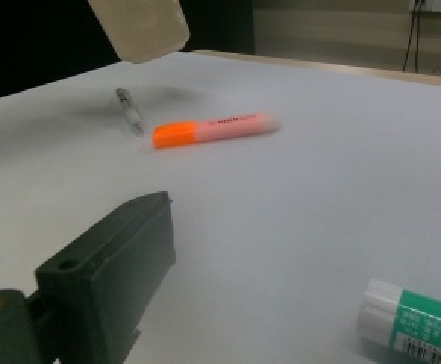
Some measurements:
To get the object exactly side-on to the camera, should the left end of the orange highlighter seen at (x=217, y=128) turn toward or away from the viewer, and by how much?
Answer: Turn it toward the viewer by 6°
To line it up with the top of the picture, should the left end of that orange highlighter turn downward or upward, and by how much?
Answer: Turn it upward by 8°
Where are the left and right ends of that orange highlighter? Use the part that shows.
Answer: (x=152, y=137) and (x=277, y=120)
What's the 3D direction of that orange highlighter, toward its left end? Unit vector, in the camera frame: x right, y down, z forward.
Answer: [-0.98, 0.15, 0.11]
